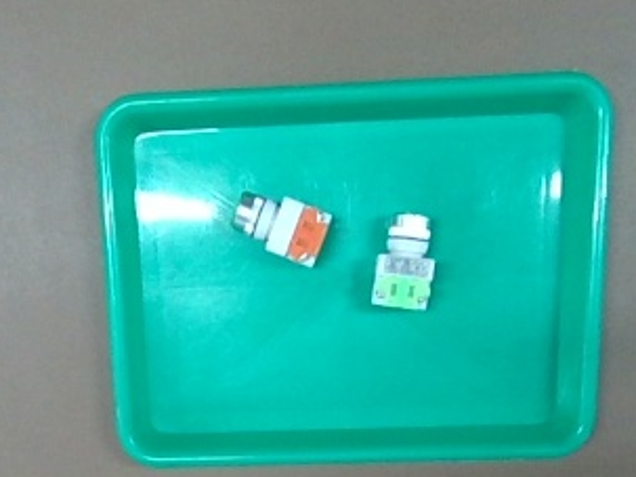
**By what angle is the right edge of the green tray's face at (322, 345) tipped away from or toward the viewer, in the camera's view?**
away from the viewer by 2°

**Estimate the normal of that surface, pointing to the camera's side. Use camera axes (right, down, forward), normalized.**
(0.03, -0.03, -1.00)

